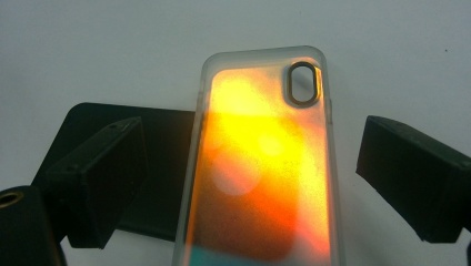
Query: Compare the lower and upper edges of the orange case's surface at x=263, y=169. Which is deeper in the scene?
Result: upper
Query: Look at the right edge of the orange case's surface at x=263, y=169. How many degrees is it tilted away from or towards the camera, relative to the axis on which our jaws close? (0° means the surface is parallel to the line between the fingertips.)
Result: towards by 9°
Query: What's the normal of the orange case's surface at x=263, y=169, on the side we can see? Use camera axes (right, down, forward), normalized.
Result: (-0.15, -0.37, -0.92)
